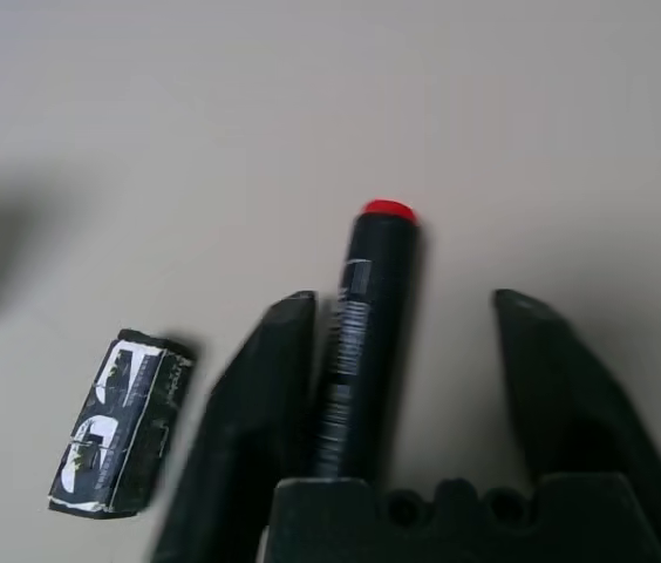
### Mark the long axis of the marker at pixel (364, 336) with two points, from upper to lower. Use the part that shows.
(390, 201) and (337, 480)

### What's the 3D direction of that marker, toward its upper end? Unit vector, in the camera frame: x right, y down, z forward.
x=0.21, y=-0.88, z=0.43

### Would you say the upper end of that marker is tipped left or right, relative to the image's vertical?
right

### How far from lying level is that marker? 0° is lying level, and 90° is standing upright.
4 degrees

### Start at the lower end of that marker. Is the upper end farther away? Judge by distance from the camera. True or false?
true

